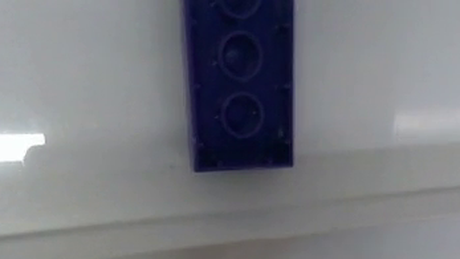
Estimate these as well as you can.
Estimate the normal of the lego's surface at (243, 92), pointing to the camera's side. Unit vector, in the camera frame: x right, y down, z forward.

[0.17, 0.03, -0.98]

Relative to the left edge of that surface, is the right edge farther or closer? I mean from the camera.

Farther

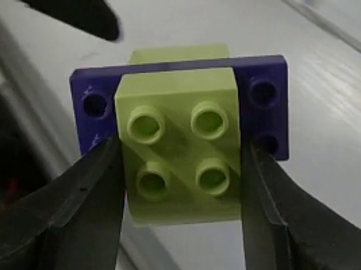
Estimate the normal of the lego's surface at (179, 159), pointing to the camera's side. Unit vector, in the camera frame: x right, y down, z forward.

[-0.02, 0.42, -0.91]

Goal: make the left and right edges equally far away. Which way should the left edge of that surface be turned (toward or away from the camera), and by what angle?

Turn it toward the camera by 1 deg

